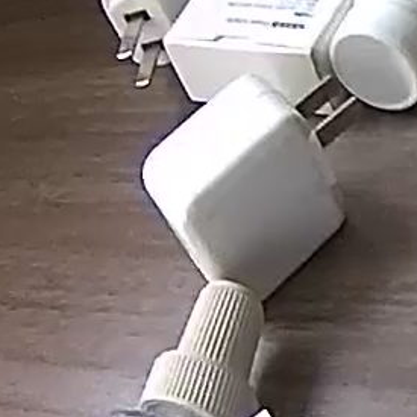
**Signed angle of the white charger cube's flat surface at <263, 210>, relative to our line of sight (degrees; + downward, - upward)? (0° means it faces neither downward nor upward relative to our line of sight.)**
31

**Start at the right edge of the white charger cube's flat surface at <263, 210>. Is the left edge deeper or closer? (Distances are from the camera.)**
Closer.

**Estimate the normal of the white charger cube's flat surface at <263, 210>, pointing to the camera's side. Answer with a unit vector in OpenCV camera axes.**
(0.42, 0.46, -0.78)

